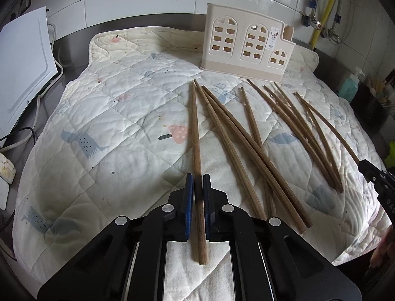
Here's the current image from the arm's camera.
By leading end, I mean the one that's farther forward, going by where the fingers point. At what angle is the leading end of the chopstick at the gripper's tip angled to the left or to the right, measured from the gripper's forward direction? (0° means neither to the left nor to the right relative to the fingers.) 4 degrees to the left
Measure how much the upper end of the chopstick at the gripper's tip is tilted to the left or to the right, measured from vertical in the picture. 3 degrees to the left
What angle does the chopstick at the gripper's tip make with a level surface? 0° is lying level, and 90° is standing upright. 1 degree
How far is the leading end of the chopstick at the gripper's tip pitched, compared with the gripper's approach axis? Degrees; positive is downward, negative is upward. -34
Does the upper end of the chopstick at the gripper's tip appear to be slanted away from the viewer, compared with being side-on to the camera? Yes
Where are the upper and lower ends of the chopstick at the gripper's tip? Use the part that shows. <192, 84> and <203, 265>
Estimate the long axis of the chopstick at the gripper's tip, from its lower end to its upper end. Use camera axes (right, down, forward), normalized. [-0.05, -0.80, 0.59]
